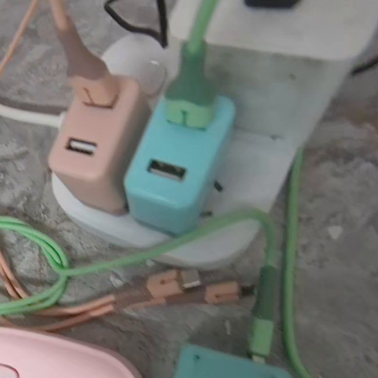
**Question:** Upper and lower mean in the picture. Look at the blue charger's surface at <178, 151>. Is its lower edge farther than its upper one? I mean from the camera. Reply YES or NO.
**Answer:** NO

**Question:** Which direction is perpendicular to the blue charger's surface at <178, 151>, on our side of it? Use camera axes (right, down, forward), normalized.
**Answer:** (0.02, -0.30, -0.95)

